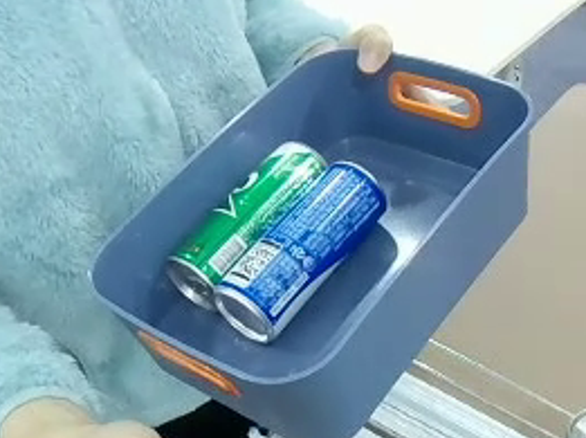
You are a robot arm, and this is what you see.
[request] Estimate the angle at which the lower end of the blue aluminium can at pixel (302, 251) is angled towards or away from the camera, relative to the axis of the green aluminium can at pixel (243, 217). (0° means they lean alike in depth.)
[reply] Towards by 2 deg
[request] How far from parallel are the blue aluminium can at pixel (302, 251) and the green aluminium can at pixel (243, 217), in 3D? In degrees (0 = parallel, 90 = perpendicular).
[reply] 2 deg
